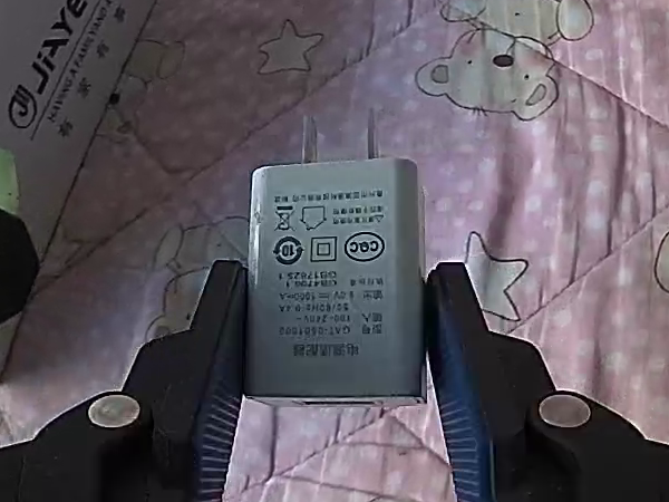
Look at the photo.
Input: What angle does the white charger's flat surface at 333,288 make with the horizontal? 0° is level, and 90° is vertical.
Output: 11 degrees
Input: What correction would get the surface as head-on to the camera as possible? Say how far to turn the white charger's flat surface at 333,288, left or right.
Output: Turn it 14 degrees right
